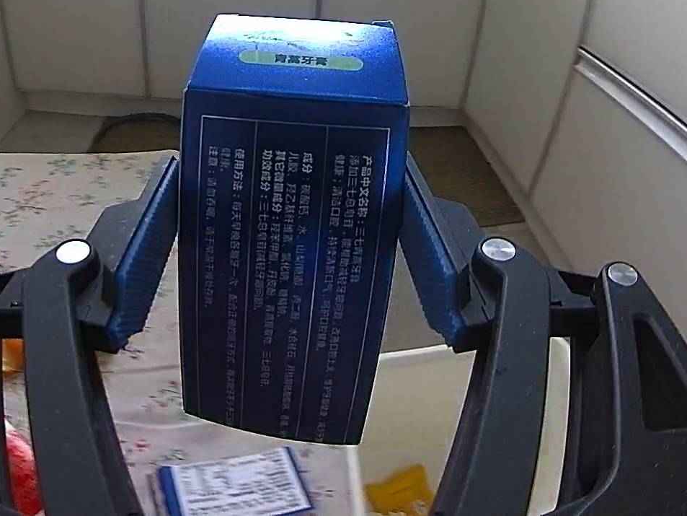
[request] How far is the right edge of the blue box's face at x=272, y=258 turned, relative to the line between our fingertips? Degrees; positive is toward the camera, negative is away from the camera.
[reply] 3
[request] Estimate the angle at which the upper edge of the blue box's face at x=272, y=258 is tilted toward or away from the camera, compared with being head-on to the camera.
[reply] Toward the camera by 24°
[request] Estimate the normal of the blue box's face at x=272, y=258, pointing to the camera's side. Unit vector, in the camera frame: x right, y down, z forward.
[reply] x=0.07, y=0.40, z=-0.91
